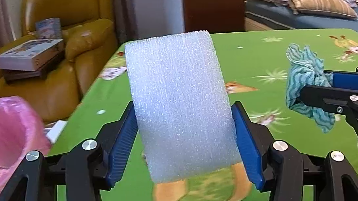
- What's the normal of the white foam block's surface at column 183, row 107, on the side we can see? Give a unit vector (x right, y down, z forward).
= [0.16, -0.11, -0.98]
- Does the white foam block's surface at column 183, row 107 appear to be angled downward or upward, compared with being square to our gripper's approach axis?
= Up
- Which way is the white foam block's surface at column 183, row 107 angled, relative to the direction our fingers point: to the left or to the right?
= Right
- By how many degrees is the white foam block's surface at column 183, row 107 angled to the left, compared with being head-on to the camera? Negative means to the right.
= -10
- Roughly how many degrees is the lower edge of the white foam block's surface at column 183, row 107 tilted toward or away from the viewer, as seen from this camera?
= Toward by 5°
